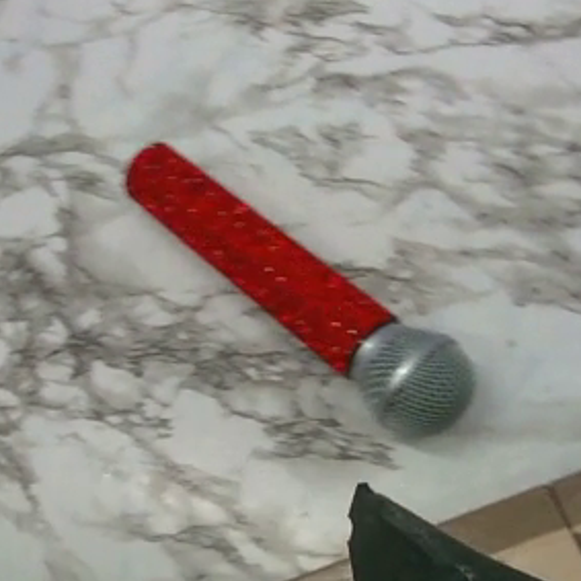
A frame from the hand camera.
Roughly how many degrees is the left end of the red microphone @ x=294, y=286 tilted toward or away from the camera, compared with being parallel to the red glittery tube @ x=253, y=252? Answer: away from the camera by 3 degrees
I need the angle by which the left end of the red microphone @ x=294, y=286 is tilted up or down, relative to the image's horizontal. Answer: up by 39 degrees
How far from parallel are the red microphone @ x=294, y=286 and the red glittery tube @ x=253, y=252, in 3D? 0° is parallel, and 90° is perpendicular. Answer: 3 degrees
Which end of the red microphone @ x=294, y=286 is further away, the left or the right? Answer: the left end
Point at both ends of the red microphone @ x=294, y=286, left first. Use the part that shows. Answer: x=135, y=157 and x=456, y=419
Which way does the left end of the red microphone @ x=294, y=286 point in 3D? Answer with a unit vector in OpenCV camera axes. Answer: [-0.66, -0.55, 0.51]
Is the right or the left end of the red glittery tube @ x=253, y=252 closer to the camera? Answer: the right end
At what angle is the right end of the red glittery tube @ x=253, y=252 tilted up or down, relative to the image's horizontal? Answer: down by 39 degrees
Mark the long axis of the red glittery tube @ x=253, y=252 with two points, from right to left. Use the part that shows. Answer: x=369, y=348 and x=136, y=156
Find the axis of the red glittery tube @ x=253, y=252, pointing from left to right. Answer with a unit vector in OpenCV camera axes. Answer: [0.68, 0.57, -0.47]
